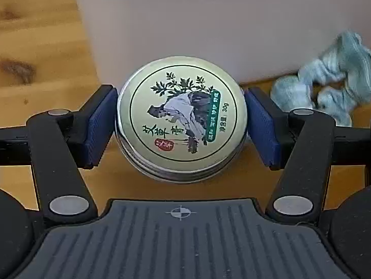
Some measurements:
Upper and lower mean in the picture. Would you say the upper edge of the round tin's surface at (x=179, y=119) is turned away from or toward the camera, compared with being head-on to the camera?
Away
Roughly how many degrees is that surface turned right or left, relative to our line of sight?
1° left
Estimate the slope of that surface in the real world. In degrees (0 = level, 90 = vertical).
19°
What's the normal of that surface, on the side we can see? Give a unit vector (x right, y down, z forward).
(0.01, -0.23, -0.97)
